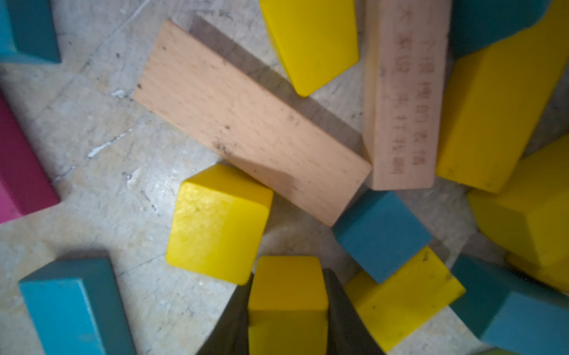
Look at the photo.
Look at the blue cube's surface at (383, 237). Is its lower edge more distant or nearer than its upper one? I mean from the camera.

More distant

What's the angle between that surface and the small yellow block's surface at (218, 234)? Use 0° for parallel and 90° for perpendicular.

2 degrees

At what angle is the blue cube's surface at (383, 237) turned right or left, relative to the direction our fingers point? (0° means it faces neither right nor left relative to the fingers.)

0 degrees

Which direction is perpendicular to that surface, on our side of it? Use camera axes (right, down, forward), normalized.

x=-0.02, y=0.21, z=-0.98

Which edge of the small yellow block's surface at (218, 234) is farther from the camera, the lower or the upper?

Lower

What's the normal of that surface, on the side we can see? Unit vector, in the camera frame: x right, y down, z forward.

x=-0.01, y=0.23, z=-0.97

